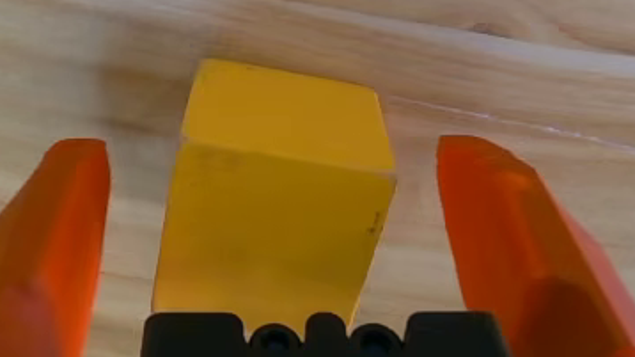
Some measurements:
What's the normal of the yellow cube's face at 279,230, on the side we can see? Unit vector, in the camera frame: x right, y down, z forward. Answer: x=0.05, y=0.47, z=-0.88
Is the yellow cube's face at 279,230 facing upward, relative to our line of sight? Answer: nope
